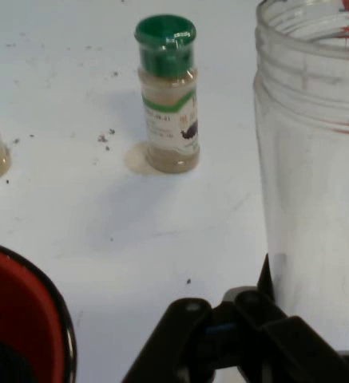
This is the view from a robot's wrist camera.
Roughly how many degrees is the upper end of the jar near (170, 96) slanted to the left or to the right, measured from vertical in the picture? 4 degrees left
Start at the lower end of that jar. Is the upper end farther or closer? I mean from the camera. closer
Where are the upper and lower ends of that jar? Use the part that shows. (165, 15) and (175, 172)
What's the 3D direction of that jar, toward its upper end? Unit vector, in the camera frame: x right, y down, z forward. (-0.05, -0.73, -0.68)
